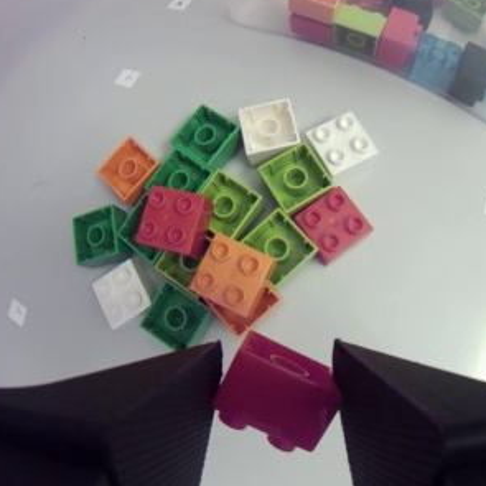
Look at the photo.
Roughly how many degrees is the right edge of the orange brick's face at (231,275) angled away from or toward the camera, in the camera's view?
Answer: Toward by 9 degrees
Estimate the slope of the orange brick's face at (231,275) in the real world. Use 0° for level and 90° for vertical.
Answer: 4 degrees
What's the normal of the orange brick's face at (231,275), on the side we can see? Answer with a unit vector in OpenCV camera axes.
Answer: x=-0.13, y=-0.16, z=-0.98
